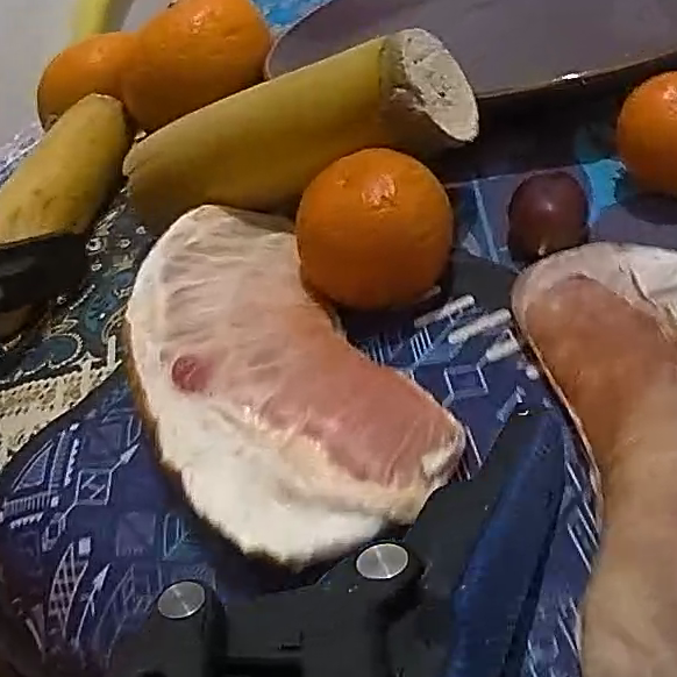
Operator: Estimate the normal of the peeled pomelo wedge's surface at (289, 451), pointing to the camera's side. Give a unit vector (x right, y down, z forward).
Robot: x=0.00, y=-0.72, z=-0.69
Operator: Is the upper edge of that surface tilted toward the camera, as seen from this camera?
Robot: No.
